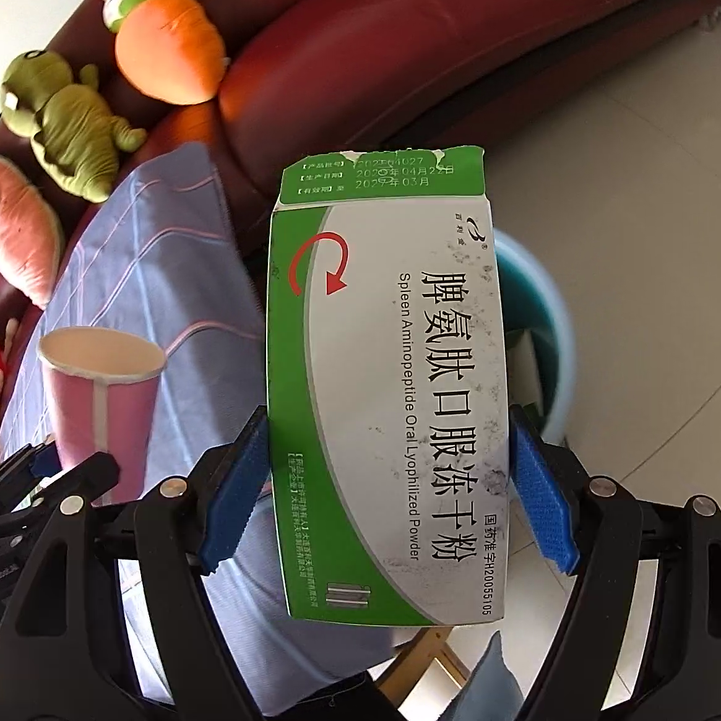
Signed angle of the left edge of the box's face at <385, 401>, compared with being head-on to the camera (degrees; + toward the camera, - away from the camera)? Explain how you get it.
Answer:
Normal (right, down, forward): (-0.15, -0.09, -0.98)
Result: -5
